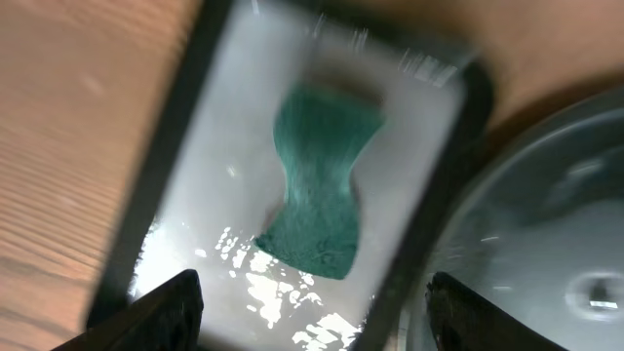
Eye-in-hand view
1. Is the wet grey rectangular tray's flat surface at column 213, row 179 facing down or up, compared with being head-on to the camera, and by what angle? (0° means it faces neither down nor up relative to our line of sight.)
Down by 6°.
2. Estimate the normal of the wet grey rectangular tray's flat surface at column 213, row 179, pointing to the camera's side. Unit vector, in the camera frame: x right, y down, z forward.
x=-0.05, y=0.08, z=-1.00
